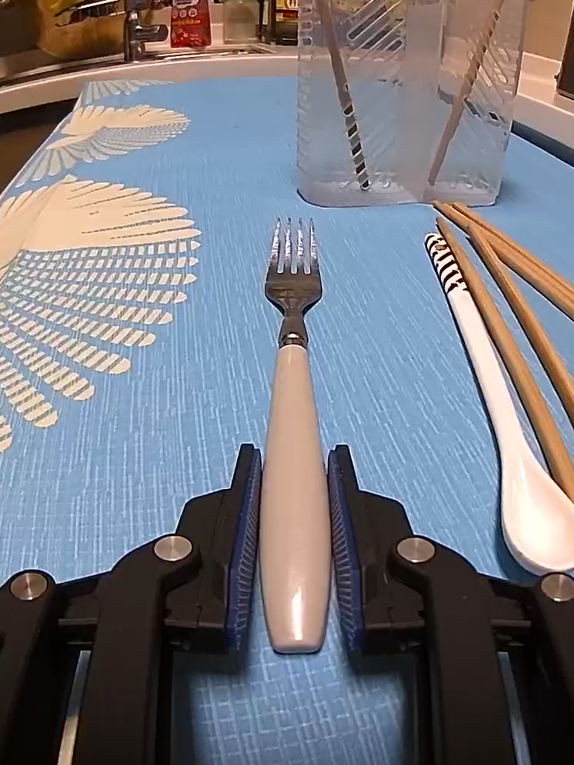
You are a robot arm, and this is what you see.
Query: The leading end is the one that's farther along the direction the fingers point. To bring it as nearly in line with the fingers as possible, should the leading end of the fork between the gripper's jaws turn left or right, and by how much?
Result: 0 deg
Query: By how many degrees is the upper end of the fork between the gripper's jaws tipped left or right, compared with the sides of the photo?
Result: 0 deg
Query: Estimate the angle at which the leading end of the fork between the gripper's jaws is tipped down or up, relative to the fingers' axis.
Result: Up by 21 deg
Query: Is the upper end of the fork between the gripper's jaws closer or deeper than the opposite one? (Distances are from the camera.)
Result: Deeper
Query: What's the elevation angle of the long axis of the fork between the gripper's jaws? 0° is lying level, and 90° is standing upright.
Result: 3 deg
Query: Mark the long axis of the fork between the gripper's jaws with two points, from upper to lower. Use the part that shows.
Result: (293, 219) and (296, 653)
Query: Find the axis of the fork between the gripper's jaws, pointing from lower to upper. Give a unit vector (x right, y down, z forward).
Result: (0.01, -0.66, 0.75)
